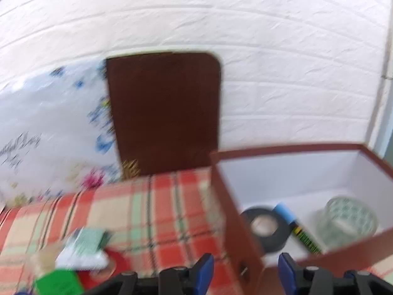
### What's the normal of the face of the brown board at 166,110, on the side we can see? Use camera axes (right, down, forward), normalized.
[0.20, 0.36, -0.91]

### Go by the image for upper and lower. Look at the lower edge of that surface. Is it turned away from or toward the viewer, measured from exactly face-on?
Away from the viewer.

